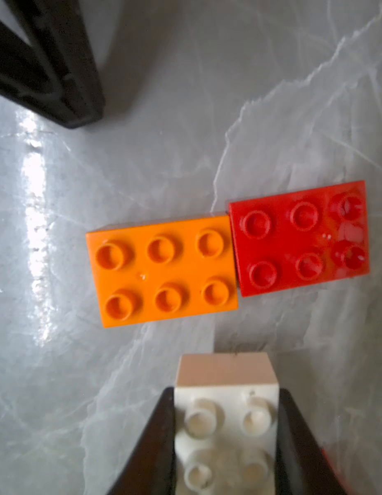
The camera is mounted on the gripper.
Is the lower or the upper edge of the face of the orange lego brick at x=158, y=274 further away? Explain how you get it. Normal (right, down, forward): x=-0.04, y=0.18, z=-0.98
Result: The lower edge.
